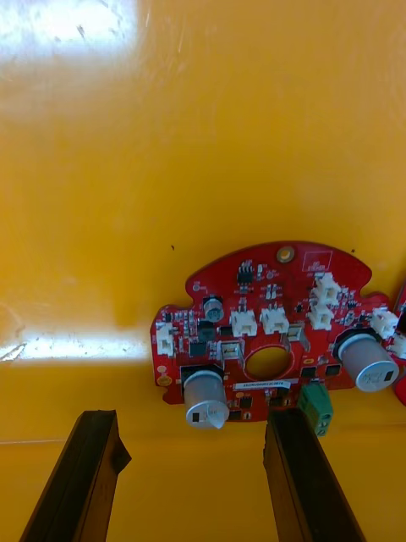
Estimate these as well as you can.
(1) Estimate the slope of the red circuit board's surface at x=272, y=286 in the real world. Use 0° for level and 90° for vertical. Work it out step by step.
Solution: Normal (right, down, forward): x=0.13, y=0.51, z=-0.85
Up: x=0.12, y=0.37, z=-0.92
Result: 10°
